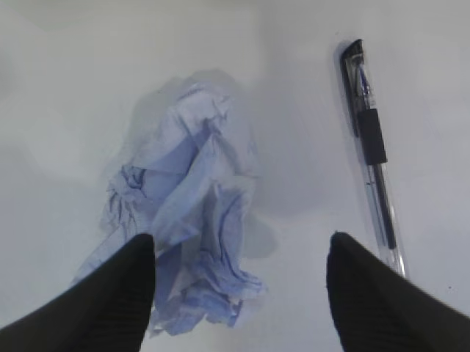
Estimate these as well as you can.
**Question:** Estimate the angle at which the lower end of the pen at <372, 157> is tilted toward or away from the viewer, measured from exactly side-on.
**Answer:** Away from the viewer by 5°

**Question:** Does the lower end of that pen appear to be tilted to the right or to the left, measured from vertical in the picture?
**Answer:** To the right

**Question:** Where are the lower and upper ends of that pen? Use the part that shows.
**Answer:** <394, 276> and <351, 41>

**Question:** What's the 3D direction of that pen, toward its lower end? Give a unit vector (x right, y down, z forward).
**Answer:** x=0.19, y=0.98, z=0.06

